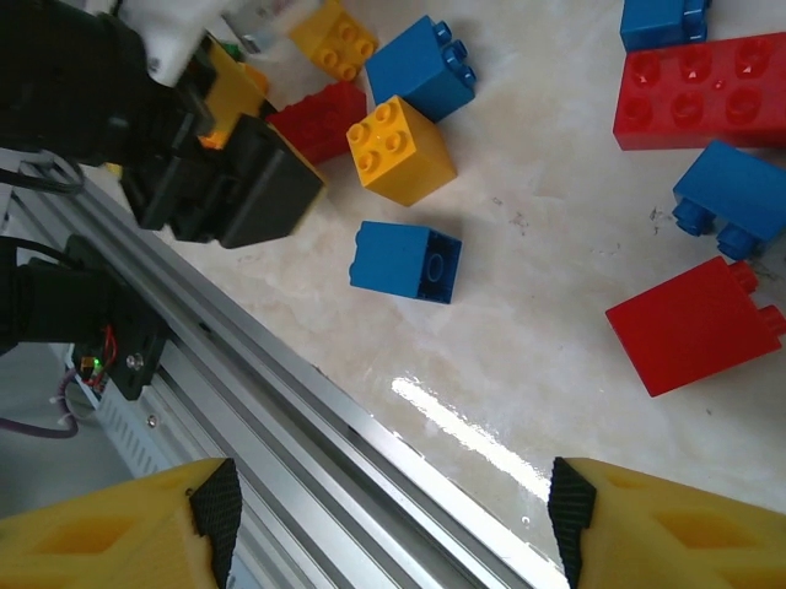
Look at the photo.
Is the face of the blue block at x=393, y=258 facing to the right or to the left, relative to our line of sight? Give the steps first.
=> Normal (right, down, forward): [-0.58, -0.09, -0.81]
Result: left
